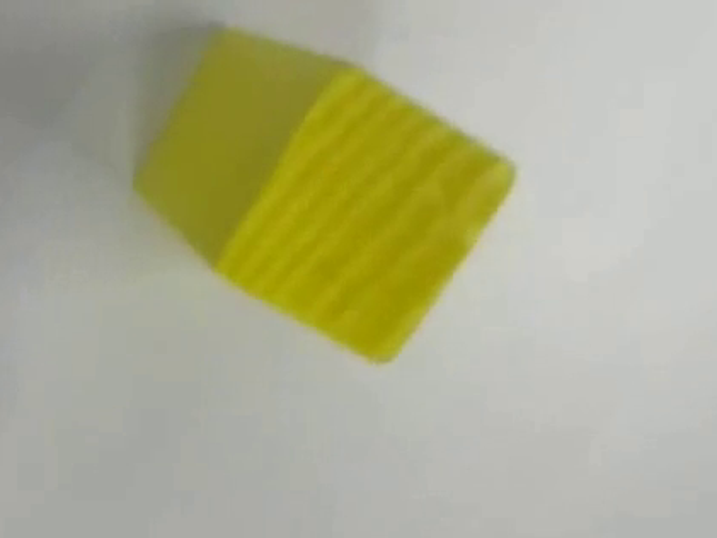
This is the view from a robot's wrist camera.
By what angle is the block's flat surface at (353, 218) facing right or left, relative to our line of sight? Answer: 10 degrees right
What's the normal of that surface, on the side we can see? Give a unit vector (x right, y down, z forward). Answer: x=0.17, y=0.18, z=-0.97
